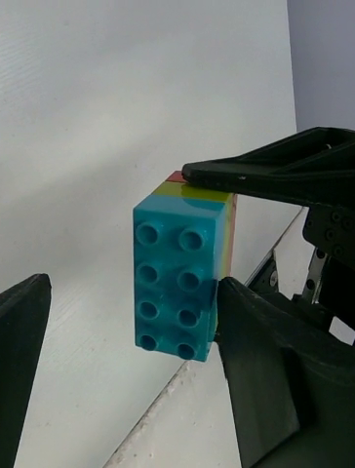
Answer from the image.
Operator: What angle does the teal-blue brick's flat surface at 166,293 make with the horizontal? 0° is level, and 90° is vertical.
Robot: 66°
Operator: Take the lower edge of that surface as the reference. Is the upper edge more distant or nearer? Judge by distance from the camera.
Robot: nearer
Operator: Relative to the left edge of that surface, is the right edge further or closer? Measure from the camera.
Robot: closer
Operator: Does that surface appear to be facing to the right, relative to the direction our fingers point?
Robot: no
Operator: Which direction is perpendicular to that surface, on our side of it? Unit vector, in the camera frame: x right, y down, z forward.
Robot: (-0.24, 0.35, -0.90)
